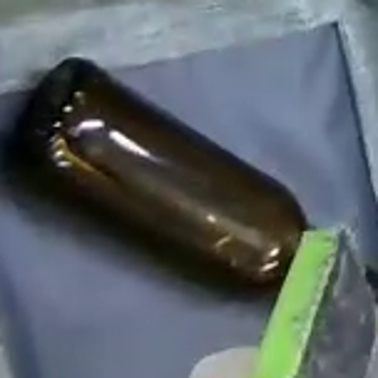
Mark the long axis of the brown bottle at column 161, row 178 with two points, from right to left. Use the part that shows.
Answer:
column 294, row 253 and column 32, row 97
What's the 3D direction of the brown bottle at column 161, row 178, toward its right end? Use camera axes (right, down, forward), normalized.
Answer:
[0.79, 0.44, 0.43]
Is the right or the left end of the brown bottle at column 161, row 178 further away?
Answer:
the right end
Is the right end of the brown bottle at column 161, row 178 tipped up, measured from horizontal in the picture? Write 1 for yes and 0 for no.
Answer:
0
